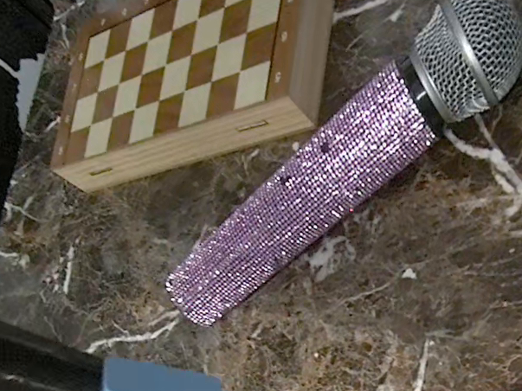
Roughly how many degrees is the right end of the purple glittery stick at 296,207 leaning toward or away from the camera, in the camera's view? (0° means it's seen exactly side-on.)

21° toward the camera

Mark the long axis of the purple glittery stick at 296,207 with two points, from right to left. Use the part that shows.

418,103 and 179,308

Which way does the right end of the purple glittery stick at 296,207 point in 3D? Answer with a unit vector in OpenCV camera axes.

(0.72, -0.59, -0.36)

